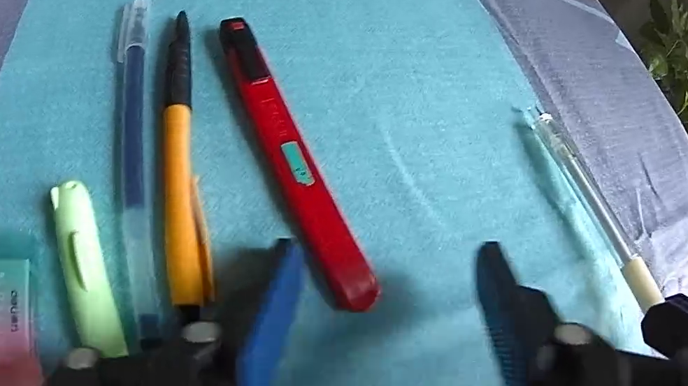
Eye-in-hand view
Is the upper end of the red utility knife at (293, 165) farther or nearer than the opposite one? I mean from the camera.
farther
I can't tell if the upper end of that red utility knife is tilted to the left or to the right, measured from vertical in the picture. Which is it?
to the left
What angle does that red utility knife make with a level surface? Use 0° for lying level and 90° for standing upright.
1°
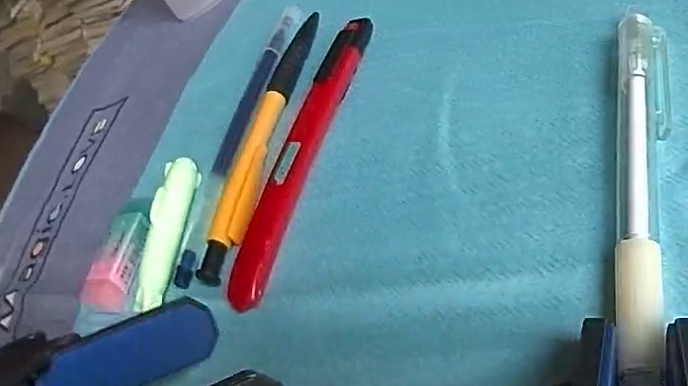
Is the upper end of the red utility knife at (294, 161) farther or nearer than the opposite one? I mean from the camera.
farther
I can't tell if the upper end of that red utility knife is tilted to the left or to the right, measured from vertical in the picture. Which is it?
to the right
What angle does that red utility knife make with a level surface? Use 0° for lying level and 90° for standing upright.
2°
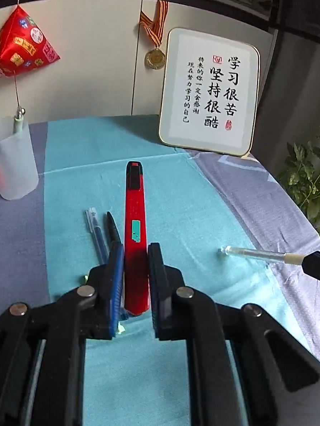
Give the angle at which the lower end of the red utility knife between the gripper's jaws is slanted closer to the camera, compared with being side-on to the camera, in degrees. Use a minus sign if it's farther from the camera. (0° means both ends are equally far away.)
34
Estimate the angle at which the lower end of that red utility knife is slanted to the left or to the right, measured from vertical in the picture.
to the right by 2°
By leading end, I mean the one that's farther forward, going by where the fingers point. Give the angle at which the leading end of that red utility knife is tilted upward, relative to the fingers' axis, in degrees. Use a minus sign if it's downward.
33
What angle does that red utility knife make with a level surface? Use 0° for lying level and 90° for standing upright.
5°
